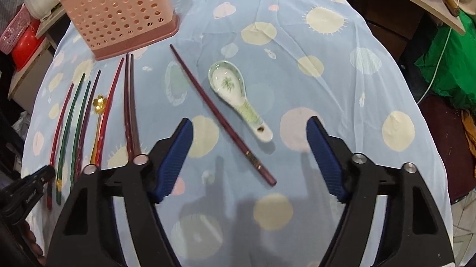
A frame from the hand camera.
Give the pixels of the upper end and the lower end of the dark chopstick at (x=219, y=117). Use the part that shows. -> (x=170, y=44) and (x=275, y=185)
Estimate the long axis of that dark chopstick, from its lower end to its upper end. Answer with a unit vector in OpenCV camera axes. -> (-0.57, -0.73, 0.37)
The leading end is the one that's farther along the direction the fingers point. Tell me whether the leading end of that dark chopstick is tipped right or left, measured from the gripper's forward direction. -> Left.
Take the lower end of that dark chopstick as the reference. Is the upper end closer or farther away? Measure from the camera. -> Farther away.
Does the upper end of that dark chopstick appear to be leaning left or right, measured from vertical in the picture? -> Left.
